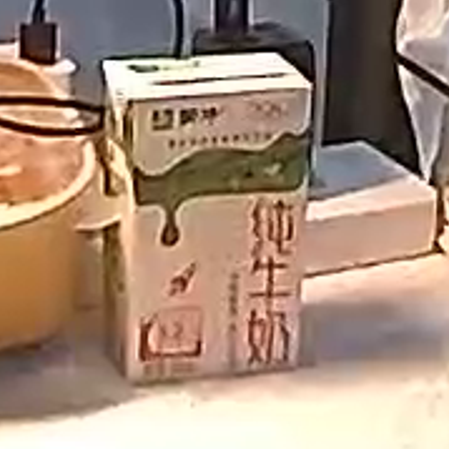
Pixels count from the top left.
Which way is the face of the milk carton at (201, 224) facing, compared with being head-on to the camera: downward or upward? downward
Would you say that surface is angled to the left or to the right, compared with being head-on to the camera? to the right
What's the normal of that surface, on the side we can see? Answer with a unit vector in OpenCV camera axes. x=0.28, y=0.36, z=-0.89
